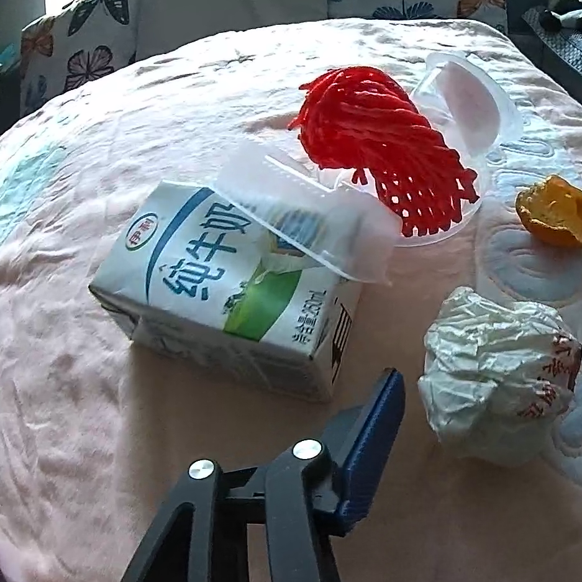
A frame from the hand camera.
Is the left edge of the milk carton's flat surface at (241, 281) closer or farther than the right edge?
Farther

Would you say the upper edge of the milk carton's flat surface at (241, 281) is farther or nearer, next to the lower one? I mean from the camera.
Farther

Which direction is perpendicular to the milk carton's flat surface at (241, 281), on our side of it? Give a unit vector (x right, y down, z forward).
[-0.18, -0.60, -0.78]

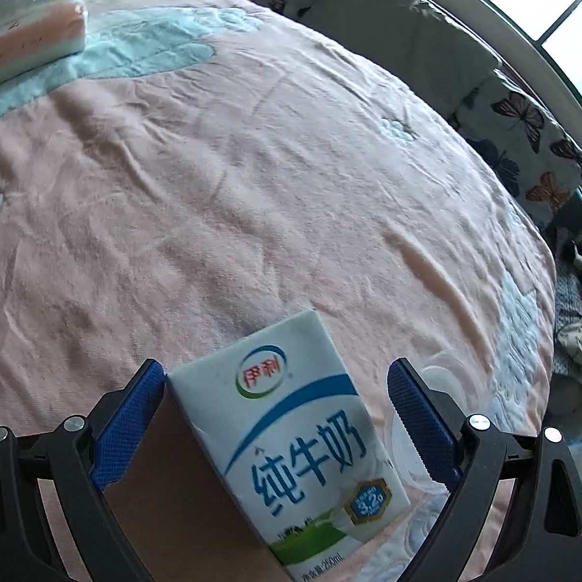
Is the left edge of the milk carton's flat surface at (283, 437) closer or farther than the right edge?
Closer

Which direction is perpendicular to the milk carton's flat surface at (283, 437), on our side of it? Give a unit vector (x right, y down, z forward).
[0.38, -0.31, -0.87]

